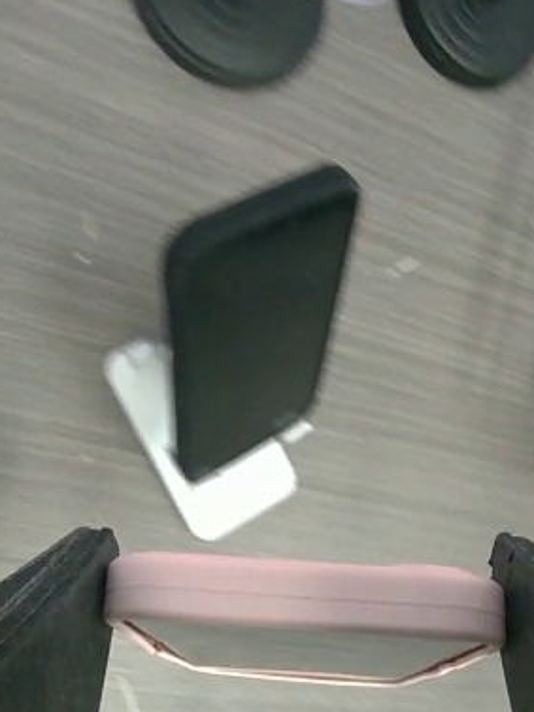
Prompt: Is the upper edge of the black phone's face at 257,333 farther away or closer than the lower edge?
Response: closer

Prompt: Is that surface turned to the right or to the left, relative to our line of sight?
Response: to the right

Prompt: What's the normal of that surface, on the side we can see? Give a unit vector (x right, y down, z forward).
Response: [0.57, 0.68, -0.46]

